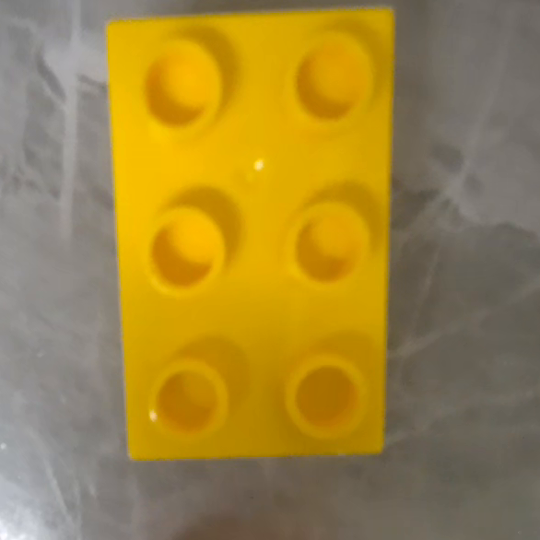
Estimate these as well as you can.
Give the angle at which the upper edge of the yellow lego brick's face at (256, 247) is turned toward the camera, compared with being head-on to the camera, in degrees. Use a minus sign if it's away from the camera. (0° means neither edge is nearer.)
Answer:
-2
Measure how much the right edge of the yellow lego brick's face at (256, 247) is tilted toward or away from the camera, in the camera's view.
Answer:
Away by 4°
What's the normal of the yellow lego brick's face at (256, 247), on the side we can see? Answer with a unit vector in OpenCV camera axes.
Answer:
x=0.09, y=0.01, z=-1.00
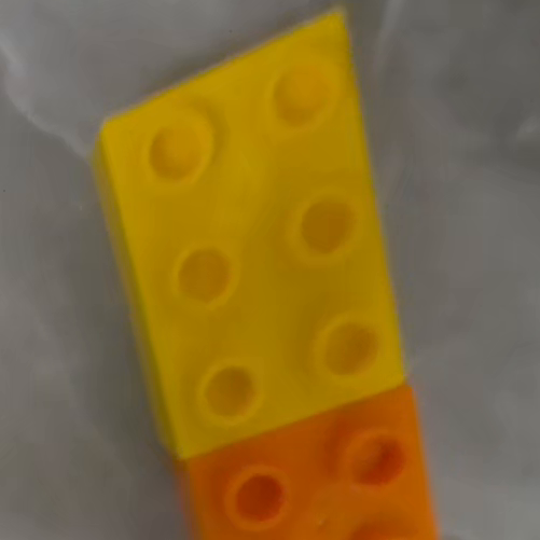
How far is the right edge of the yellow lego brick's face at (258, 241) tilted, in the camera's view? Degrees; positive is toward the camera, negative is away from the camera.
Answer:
-16
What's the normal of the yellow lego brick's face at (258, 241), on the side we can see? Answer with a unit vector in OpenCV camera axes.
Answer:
x=0.29, y=-0.05, z=-0.95
